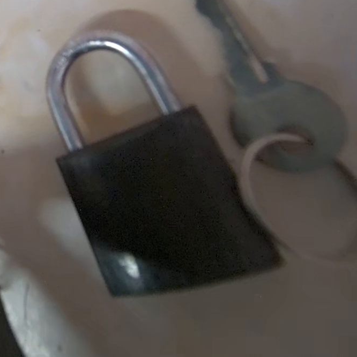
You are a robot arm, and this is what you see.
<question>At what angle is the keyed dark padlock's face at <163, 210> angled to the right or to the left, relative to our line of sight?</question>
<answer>7° to the left</answer>
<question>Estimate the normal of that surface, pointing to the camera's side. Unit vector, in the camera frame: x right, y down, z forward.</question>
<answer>x=-0.08, y=0.11, z=-0.99</answer>
